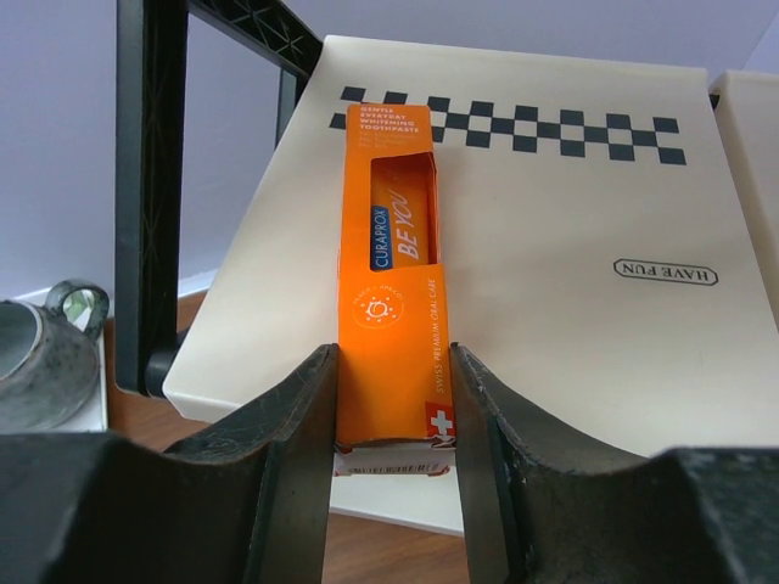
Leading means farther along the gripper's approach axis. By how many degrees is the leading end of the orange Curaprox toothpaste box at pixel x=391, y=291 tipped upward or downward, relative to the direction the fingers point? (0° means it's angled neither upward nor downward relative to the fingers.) 2° upward.
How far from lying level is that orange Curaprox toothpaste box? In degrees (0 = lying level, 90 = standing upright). 5°.
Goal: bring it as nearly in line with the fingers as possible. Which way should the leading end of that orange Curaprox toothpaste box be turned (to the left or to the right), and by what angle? Turn it 1° to the right.
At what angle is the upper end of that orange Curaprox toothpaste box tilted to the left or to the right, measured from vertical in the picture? 1° to the left.
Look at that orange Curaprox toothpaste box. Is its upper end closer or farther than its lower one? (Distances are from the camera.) Farther.
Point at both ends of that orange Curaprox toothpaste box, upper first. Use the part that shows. x=389, y=104 and x=394, y=475
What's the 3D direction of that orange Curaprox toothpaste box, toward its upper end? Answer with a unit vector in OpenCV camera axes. (-0.01, -0.78, 0.63)
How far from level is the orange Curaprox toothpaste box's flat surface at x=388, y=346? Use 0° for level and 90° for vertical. 1°.
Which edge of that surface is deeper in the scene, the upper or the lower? The upper edge.
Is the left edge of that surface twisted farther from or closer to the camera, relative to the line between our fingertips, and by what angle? 0°.
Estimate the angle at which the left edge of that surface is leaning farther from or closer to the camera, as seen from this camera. 1° farther from the camera.
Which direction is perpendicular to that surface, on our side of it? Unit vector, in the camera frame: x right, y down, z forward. (-0.01, -0.57, -0.82)
